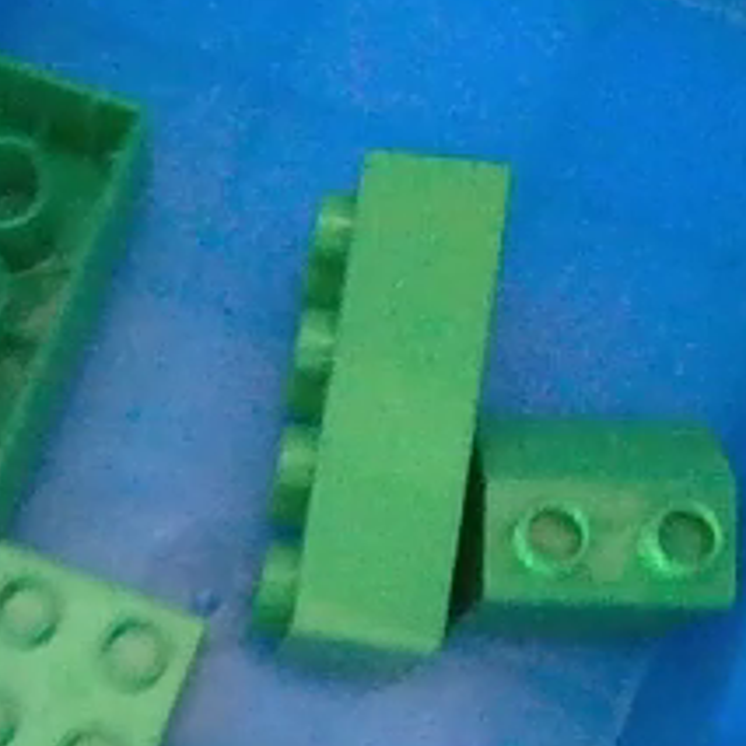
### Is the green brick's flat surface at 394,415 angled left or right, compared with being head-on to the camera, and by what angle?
right by 7°

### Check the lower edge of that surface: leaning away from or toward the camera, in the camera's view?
toward

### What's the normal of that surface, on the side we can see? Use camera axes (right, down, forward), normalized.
[0.10, -0.33, -0.94]

